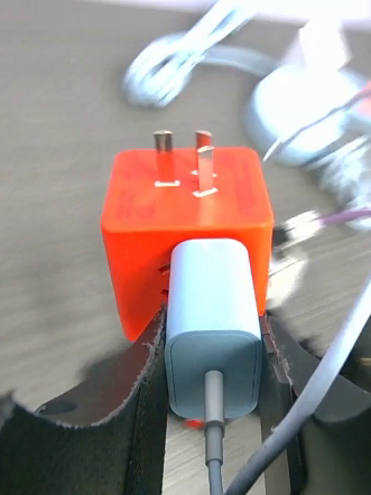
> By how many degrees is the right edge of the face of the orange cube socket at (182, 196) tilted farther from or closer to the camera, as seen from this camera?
Closer to the camera by 3°.
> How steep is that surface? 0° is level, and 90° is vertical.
34°.
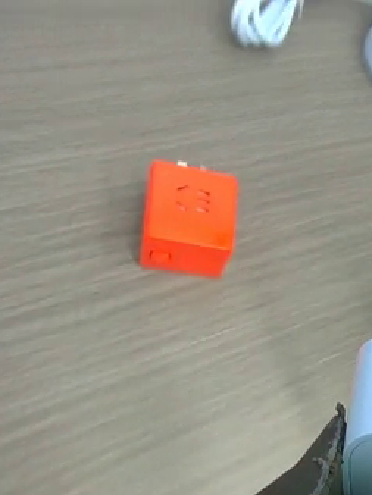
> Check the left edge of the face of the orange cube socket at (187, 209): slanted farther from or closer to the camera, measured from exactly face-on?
Closer to the camera.
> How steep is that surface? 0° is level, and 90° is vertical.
1°.
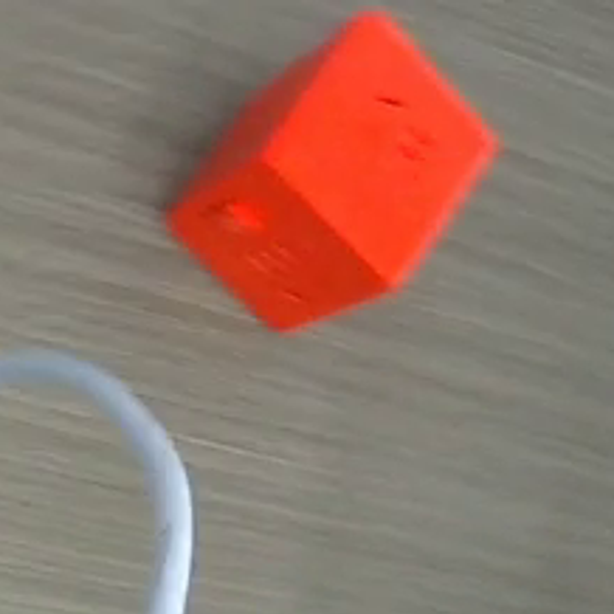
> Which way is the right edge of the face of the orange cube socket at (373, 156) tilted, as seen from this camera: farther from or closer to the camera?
Farther from the camera.
